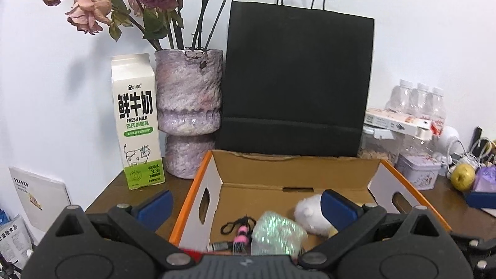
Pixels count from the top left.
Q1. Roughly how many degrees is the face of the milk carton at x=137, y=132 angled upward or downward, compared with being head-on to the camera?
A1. down by 16°

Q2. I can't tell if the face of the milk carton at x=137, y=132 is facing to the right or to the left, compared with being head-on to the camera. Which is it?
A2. right

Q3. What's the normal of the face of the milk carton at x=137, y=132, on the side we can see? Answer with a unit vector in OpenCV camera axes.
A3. [0.57, 0.30, -0.77]

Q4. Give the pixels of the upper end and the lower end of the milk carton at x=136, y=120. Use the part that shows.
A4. x=131, y=54 and x=146, y=186

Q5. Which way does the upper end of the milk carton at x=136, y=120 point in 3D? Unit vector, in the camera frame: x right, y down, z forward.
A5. [0.02, -0.94, -0.33]

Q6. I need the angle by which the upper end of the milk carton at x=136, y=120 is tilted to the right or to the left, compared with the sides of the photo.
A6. left by 6°

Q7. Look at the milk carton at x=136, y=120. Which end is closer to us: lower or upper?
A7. upper

